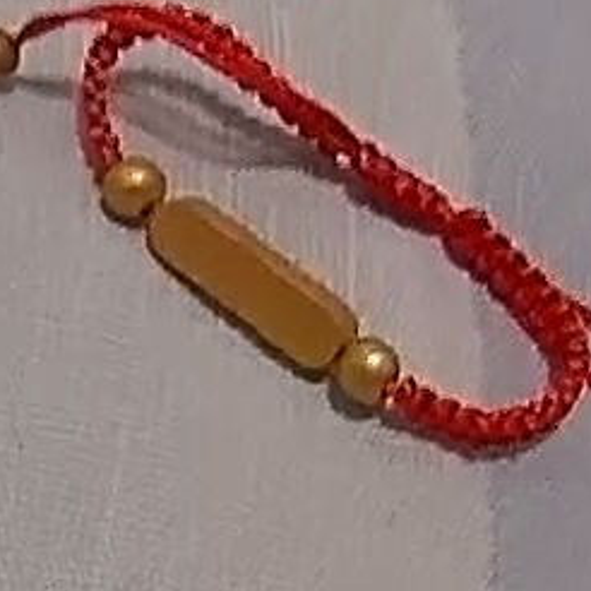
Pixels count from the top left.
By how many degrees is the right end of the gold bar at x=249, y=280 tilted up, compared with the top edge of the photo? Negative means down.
-37
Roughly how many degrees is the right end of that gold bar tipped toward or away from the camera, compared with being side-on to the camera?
toward the camera by 15 degrees
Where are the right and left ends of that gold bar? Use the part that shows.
x=343, y=353 and x=153, y=210
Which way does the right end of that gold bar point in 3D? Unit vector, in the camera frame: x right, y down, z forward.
x=0.78, y=0.57, z=-0.23
